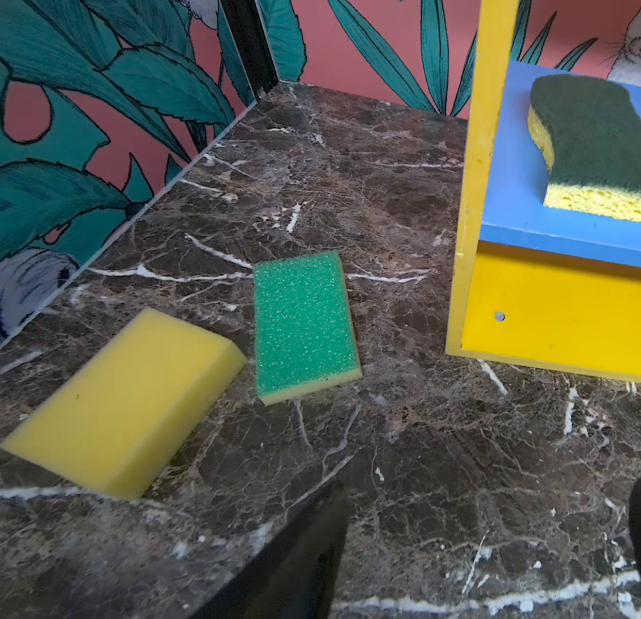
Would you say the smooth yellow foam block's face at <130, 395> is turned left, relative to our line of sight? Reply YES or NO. YES
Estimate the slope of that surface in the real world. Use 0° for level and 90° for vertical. 1°
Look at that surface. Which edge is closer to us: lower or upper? the lower edge
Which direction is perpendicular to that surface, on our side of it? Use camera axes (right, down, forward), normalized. (-0.21, -0.56, -0.80)
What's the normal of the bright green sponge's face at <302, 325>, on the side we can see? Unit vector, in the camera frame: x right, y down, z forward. (-0.21, -0.55, -0.81)
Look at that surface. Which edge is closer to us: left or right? the right edge
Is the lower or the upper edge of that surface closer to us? the lower edge
